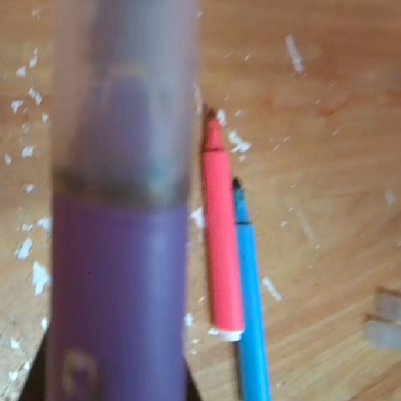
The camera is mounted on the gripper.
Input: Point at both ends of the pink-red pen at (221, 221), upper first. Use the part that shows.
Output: (212, 117) and (231, 341)
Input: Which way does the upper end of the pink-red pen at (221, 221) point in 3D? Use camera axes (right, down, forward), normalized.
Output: (-0.05, -1.00, -0.03)
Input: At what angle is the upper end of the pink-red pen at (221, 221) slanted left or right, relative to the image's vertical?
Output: Left by 5 deg.
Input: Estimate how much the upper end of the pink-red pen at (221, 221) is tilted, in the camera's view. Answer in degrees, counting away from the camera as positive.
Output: -5
